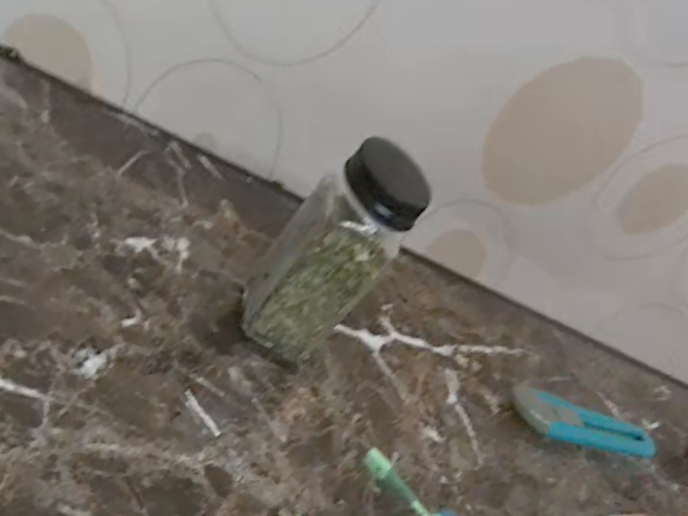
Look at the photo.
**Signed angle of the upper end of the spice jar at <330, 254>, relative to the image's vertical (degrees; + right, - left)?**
39

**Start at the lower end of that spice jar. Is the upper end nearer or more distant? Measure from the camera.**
Nearer

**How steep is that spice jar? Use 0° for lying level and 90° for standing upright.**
88°

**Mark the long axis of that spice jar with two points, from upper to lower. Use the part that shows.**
<409, 156> and <257, 345>

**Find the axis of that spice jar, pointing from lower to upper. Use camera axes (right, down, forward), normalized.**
x=0.60, y=-0.67, z=-0.45

